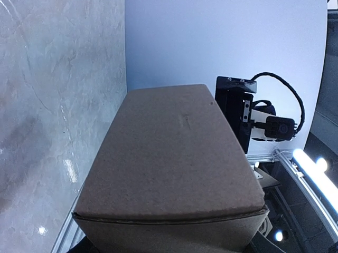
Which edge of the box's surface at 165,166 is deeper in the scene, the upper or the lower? Upper
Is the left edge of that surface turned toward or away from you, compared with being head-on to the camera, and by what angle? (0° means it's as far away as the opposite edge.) Away by 5 degrees
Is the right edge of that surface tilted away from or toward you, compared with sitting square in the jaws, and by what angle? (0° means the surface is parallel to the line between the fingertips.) Toward by 1 degree
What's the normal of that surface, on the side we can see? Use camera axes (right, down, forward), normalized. [-0.05, -0.85, -0.53]
